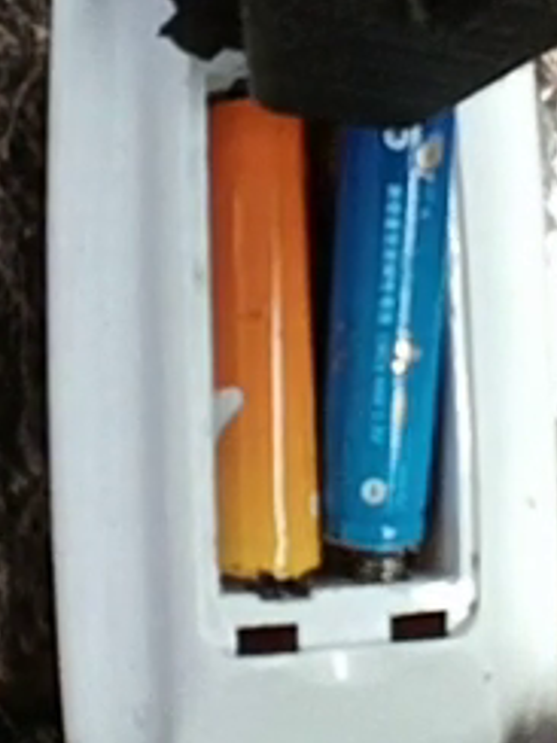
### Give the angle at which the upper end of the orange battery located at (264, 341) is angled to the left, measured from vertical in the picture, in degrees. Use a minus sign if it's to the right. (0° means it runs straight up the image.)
2

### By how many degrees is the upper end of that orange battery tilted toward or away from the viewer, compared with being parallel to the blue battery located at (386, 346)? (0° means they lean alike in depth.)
3° away

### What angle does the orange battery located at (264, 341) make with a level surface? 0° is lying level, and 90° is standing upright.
0°

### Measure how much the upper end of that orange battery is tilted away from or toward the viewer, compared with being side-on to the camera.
4° away

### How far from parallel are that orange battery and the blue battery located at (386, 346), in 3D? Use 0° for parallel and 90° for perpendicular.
6°

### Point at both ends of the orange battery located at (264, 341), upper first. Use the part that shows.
(257, 101) and (273, 582)

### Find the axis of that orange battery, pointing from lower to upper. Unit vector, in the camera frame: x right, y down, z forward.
[-0.04, -1.00, 0.04]

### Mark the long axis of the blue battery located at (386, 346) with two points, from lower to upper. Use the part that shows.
(374, 577) and (396, 114)

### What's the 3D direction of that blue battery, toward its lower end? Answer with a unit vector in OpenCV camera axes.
[-0.05, 1.00, 0.01]

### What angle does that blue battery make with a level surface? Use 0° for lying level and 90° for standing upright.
4°

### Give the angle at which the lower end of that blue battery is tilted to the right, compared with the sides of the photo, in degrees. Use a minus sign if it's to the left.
-3

